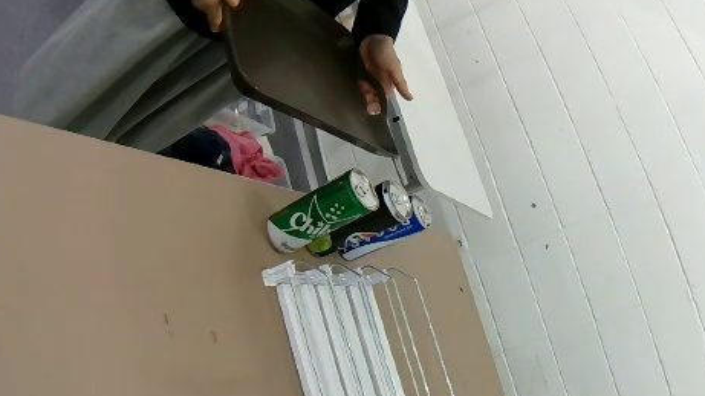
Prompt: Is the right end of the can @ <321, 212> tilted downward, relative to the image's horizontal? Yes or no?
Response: No.

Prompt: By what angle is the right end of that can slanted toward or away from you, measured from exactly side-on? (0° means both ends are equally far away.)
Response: 29 degrees toward me.

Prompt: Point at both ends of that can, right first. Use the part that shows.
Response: <372, 185> and <270, 240>

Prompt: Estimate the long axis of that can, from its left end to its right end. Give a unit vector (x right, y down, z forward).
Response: x=0.80, y=-0.42, z=-0.42

